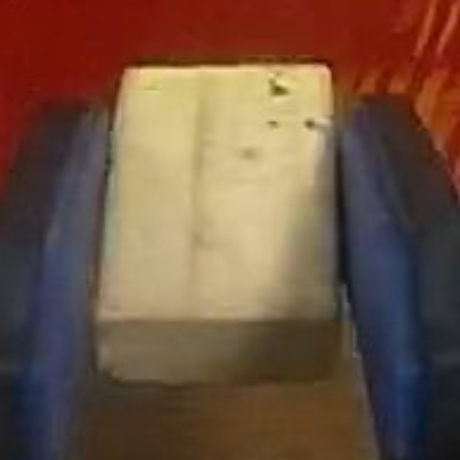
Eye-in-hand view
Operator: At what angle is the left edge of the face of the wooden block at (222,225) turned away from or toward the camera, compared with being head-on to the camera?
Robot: away from the camera by 5 degrees
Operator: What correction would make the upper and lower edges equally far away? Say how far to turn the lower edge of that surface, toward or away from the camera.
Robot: turn it away from the camera by 29 degrees
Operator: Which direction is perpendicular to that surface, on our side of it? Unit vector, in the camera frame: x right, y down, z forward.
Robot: x=-0.07, y=-0.48, z=-0.87
